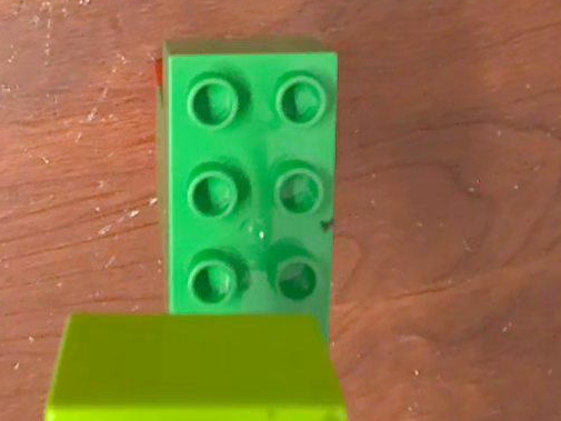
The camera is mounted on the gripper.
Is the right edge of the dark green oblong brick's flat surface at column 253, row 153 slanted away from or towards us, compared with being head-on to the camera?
away
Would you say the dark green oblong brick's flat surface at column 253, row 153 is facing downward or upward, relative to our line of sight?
down
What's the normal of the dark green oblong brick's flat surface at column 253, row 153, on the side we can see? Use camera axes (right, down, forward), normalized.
[0.20, 0.22, -0.96]
